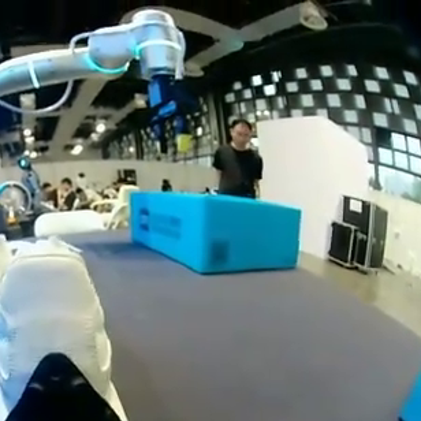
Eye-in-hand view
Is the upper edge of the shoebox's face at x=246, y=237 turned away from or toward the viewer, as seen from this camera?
toward
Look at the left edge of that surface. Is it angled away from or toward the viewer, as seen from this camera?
toward
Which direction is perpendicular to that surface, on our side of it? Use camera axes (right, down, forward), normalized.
x=0.60, y=0.10, z=-0.80
